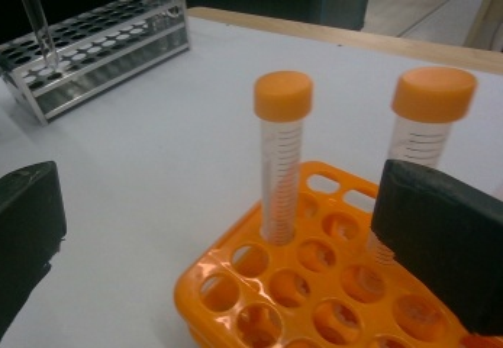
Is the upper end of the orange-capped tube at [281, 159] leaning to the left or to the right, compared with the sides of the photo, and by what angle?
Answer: 1° right
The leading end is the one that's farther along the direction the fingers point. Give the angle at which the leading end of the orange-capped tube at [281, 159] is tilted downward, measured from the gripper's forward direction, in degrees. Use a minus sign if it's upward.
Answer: 67
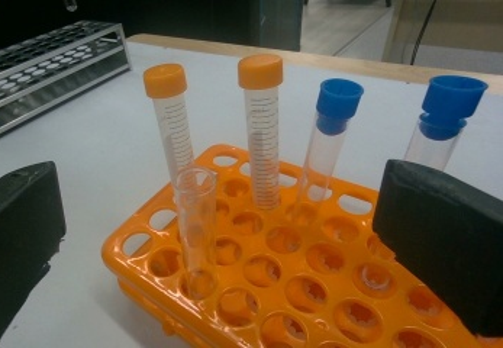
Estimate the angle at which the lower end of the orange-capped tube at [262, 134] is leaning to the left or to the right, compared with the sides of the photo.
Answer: 2° right
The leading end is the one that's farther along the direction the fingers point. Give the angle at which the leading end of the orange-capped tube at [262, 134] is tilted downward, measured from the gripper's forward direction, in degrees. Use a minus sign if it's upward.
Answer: 73
